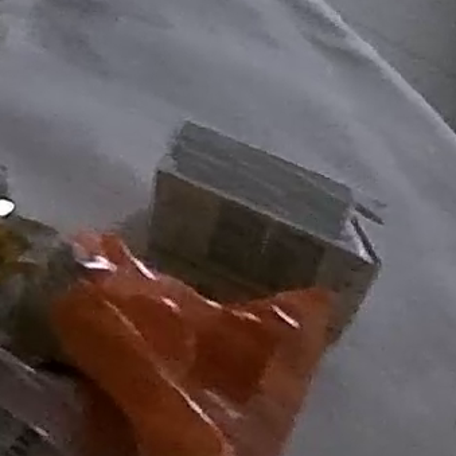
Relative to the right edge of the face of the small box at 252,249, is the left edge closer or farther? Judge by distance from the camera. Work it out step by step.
Normal (right, down, forward): (-0.30, 0.63, -0.71)
Result: Farther.

